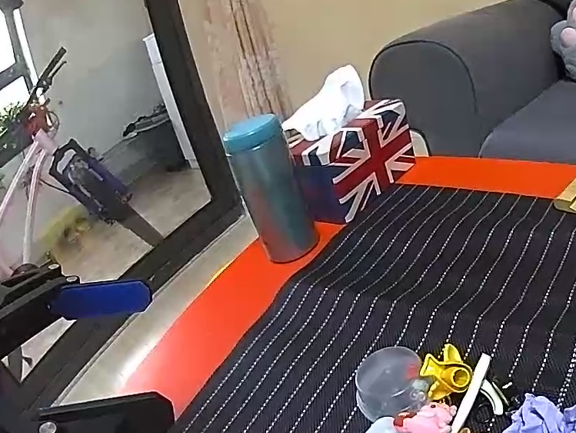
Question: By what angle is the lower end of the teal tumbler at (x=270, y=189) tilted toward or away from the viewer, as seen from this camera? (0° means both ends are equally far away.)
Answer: away from the viewer by 22 deg

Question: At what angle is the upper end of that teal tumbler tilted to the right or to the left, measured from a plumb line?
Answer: to the right by 2 deg

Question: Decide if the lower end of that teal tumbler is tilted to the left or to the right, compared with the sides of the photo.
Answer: to the right

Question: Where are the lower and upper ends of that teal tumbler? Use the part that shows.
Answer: (x=295, y=259) and (x=247, y=119)

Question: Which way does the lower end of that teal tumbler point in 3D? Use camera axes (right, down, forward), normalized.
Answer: [0.32, 0.84, 0.43]

